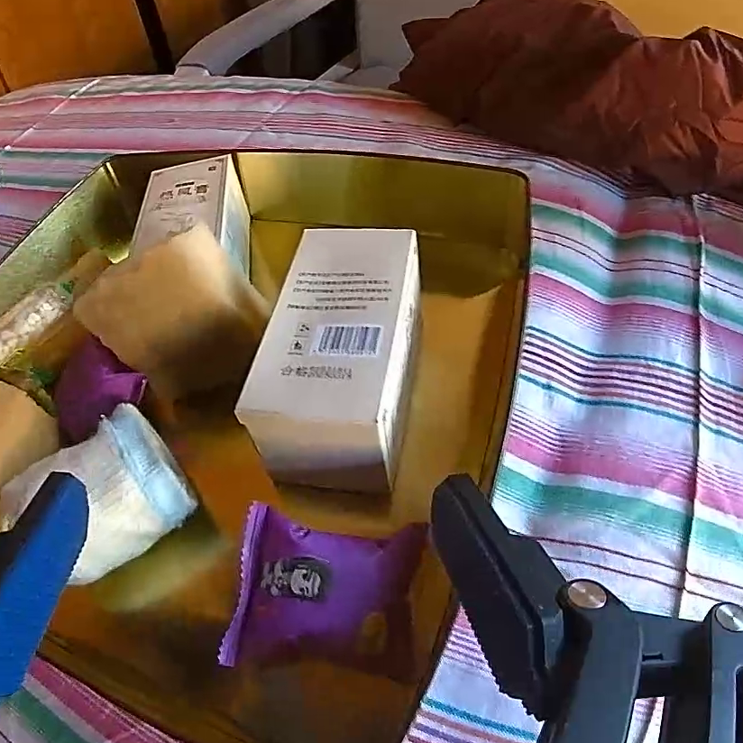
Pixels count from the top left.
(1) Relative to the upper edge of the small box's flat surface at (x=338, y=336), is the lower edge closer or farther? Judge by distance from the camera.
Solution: closer
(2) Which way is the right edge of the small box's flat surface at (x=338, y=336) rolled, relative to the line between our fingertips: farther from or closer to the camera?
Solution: closer
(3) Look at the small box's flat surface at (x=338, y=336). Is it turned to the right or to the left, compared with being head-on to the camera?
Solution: left
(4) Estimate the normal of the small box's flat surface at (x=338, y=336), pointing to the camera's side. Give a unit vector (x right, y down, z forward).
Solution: [-0.11, -0.60, -0.79]
